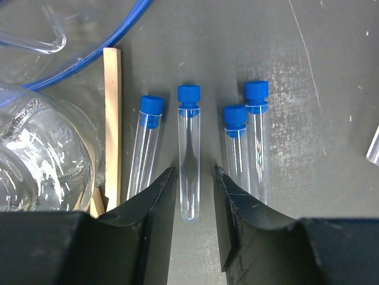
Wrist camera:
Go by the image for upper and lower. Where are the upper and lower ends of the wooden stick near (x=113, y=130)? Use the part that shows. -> (x=114, y=47) and (x=113, y=210)
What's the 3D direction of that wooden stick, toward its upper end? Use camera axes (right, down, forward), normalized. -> x=0.10, y=-0.95, z=-0.30
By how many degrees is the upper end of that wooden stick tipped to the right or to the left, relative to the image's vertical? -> 0°
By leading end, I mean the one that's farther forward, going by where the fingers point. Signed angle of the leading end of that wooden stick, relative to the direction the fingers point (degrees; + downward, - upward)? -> -57
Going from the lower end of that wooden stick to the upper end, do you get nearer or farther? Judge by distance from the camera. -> nearer
